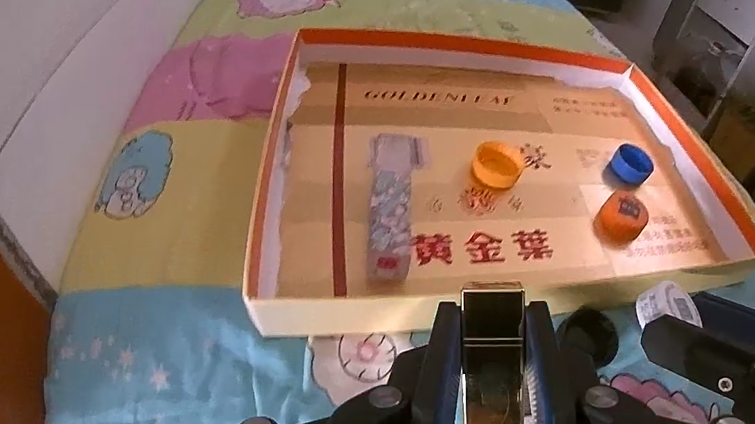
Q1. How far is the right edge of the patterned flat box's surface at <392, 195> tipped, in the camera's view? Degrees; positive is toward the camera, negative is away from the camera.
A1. -3

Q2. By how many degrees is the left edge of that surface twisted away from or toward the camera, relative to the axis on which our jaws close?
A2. Toward the camera by 12°

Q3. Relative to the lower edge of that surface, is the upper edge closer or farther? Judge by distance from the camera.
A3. Farther

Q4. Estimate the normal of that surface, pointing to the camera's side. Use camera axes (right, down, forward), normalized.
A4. (0.01, -0.65, -0.76)

